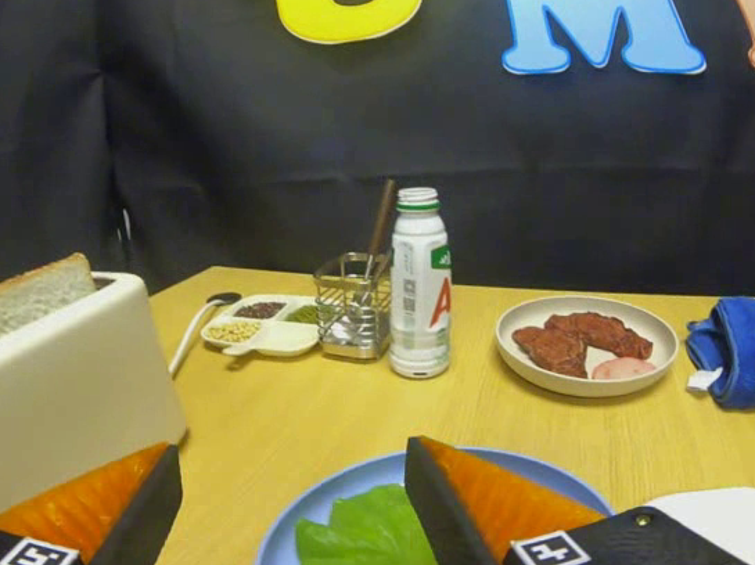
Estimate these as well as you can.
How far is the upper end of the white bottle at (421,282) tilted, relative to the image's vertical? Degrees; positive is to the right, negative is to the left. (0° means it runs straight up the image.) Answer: 1
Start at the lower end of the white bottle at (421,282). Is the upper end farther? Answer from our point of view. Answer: nope
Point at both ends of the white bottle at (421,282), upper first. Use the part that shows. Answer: (419,187) and (417,377)
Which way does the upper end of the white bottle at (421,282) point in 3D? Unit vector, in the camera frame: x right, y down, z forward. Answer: x=-0.02, y=-0.97, z=-0.25
